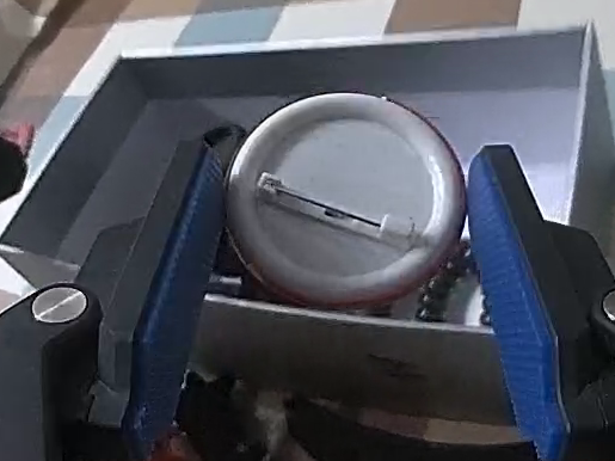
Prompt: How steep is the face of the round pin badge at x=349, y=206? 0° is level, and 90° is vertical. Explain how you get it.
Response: Normal (right, down, forward): (-0.09, -0.27, -0.96)
Up: (-0.39, -0.55, -0.74)
Result: 27°

